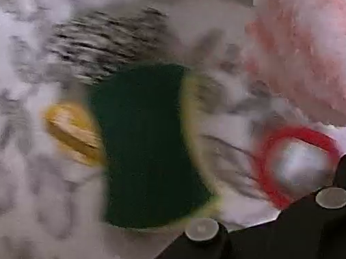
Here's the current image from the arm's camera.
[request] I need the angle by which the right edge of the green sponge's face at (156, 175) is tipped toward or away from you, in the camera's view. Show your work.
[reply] Normal (right, down, forward): x=-0.01, y=-0.30, z=-0.95
Result: toward by 3°
